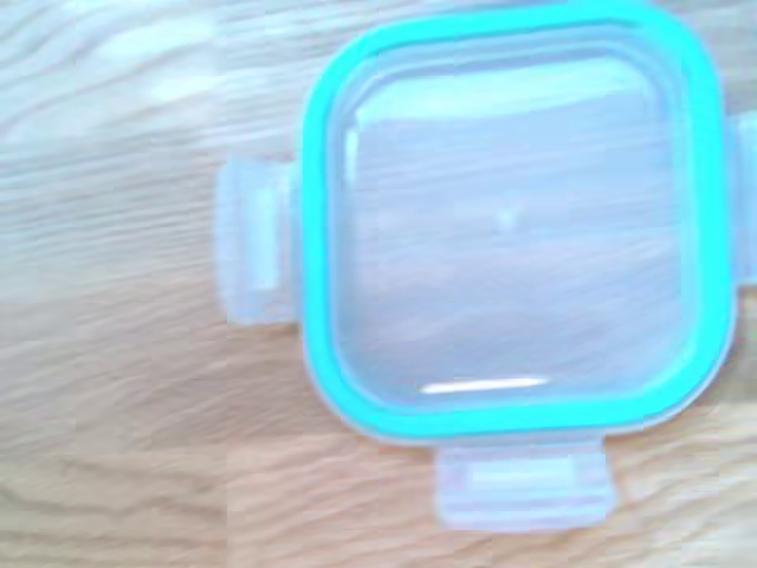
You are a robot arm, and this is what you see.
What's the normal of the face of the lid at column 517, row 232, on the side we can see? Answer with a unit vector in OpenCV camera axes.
[-0.09, -0.08, -0.99]

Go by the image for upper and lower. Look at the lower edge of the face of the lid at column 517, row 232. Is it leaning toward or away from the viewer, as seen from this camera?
Toward.

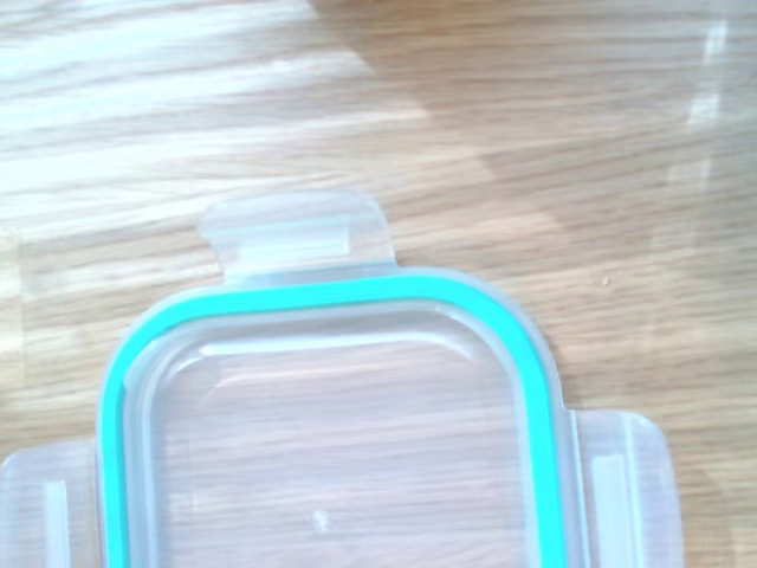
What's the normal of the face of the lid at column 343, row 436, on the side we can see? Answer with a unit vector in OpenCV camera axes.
[-0.20, -0.05, -0.98]

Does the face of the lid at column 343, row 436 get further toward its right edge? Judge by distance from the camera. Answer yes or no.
No.

